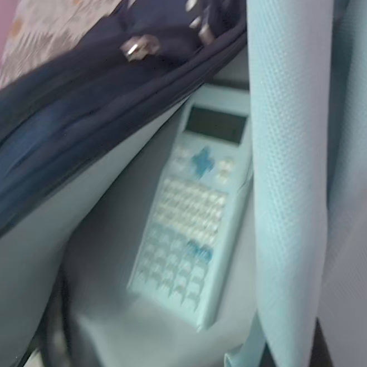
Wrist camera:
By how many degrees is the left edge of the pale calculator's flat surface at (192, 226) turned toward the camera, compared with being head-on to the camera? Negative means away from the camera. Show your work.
Normal (right, down, forward): [-0.63, -0.11, -0.77]
Result: -38
